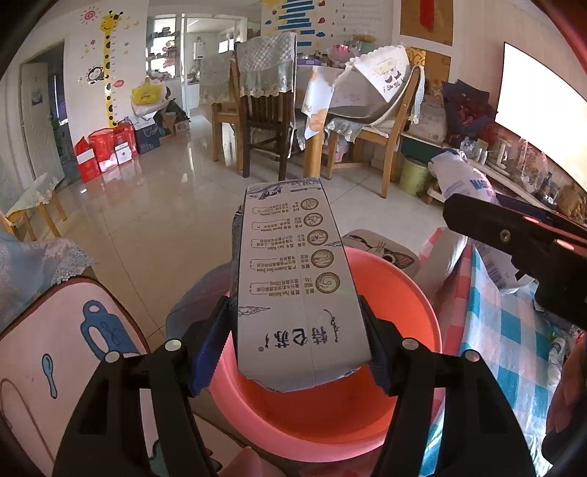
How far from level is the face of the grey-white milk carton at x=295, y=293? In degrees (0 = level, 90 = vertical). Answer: 8°
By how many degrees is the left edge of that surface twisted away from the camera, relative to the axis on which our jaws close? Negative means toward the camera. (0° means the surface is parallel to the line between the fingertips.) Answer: 4
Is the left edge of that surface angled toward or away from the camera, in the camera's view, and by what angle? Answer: Away by 4°
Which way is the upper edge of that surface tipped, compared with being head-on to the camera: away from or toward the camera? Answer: Away
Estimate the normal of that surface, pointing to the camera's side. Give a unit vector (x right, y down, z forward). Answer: [-0.07, -0.68, -0.73]
